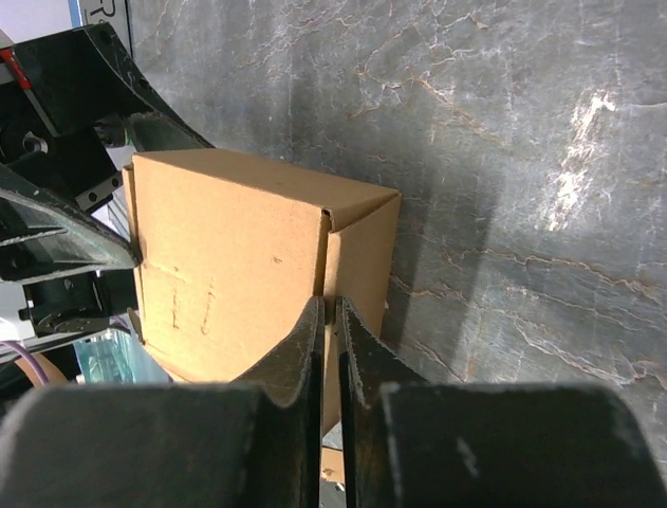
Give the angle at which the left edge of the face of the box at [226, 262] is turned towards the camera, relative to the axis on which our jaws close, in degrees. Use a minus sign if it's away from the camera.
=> -33
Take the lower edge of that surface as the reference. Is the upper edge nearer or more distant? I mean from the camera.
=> nearer
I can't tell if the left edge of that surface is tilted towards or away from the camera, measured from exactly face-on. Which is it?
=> away
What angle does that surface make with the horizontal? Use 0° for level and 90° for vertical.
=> 19°
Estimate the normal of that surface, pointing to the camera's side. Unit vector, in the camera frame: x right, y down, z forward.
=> [-0.53, 0.26, -0.80]
